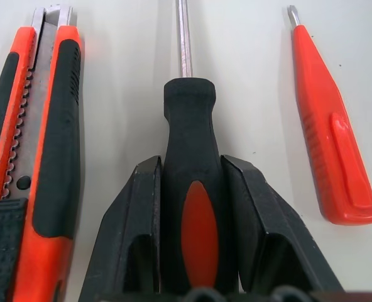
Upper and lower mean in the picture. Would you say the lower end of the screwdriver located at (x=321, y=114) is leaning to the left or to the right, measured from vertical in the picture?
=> to the right
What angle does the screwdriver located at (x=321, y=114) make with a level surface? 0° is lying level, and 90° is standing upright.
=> 2 degrees
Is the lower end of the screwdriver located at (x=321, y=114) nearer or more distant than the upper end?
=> nearer
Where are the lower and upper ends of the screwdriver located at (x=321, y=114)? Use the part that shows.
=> (x=351, y=224) and (x=291, y=5)
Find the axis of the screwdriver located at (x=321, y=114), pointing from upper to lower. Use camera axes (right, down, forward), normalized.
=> x=-0.02, y=0.89, z=-0.45
